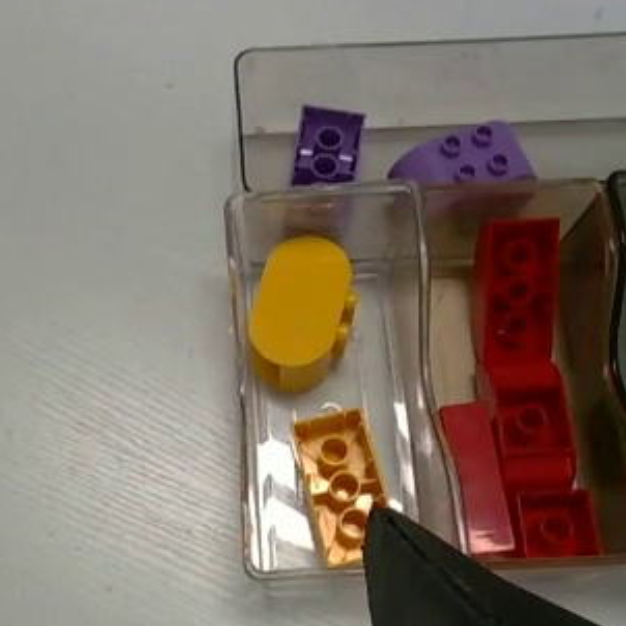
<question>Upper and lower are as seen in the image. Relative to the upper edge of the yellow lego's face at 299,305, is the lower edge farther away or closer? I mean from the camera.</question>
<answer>Closer</answer>
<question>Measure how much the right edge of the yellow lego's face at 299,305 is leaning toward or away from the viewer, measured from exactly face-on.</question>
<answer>Away from the viewer by 3 degrees</answer>
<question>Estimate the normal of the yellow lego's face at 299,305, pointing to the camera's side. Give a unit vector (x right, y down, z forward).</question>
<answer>[0.07, -0.42, -0.91]</answer>
